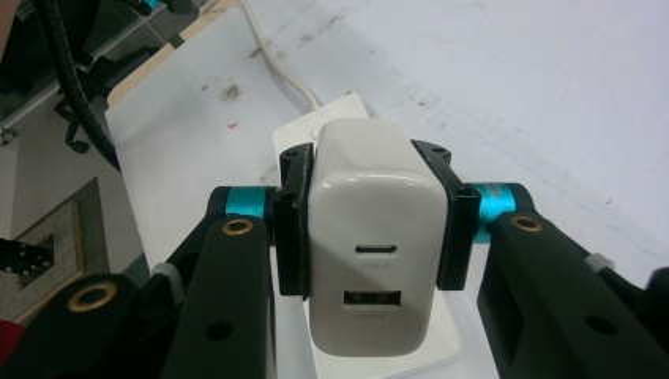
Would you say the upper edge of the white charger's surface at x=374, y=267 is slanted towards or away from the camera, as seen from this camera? Towards.
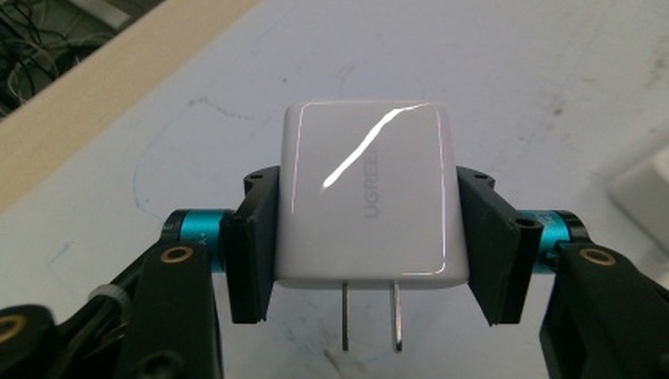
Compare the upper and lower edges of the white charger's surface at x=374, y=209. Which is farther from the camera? Upper.
